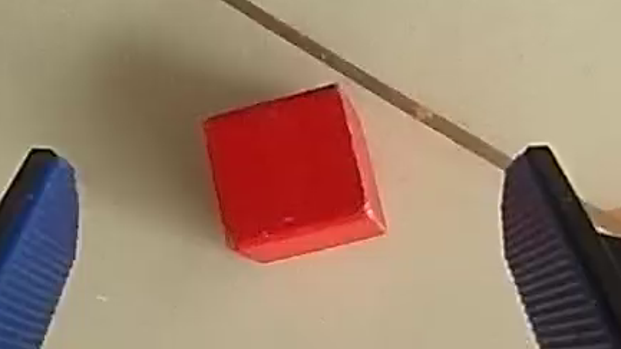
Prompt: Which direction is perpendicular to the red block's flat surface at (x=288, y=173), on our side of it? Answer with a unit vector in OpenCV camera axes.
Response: x=-0.17, y=-0.17, z=-0.97

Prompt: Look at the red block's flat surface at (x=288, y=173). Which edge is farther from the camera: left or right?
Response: Left

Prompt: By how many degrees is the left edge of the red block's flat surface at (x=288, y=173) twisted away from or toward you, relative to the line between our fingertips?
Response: 12 degrees away

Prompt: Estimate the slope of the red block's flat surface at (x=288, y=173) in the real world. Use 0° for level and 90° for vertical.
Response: 0 degrees

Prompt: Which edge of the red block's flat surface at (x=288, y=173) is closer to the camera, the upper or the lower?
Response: Lower

